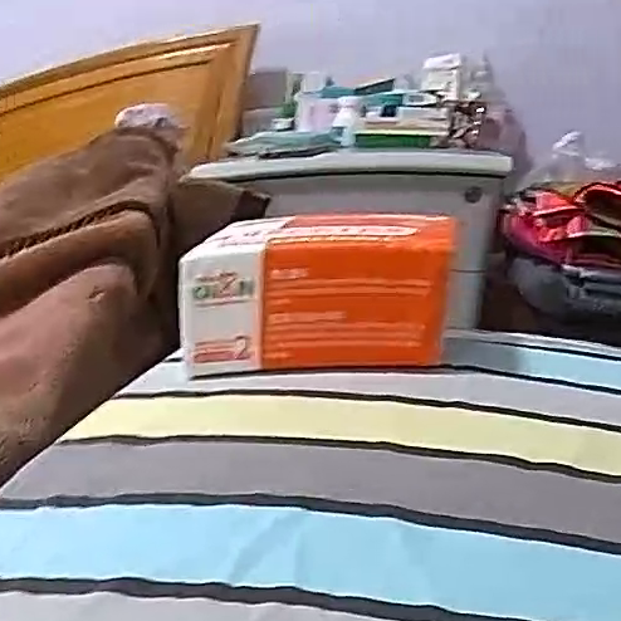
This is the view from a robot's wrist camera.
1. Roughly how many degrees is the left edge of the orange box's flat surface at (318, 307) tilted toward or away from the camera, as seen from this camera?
10° away
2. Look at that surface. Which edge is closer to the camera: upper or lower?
Upper
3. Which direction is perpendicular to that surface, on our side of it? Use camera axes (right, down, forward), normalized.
[-0.18, 0.22, -0.96]
